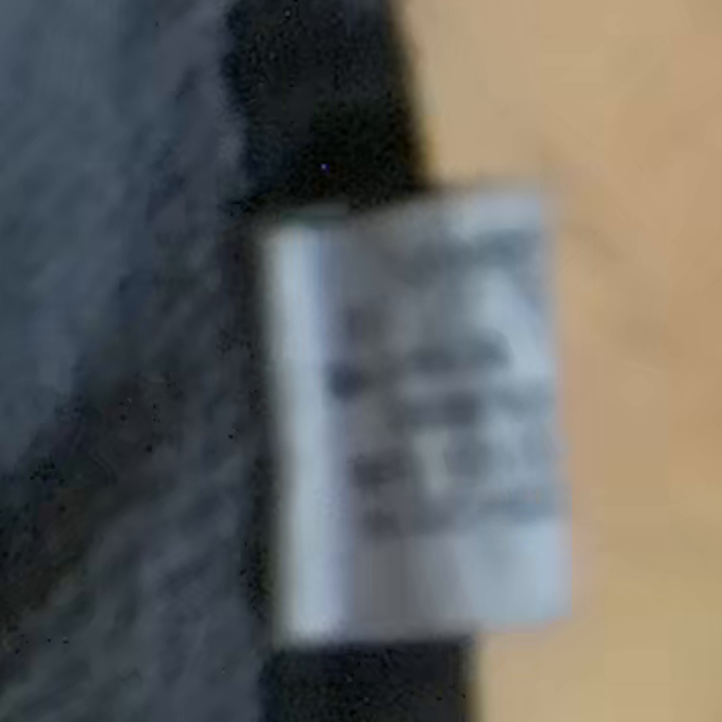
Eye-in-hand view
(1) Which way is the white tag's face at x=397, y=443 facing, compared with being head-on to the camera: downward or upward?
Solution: Down.
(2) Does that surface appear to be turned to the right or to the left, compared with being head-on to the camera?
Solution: Right.
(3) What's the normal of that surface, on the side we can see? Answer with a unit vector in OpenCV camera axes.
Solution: (0.45, 0.16, -0.88)
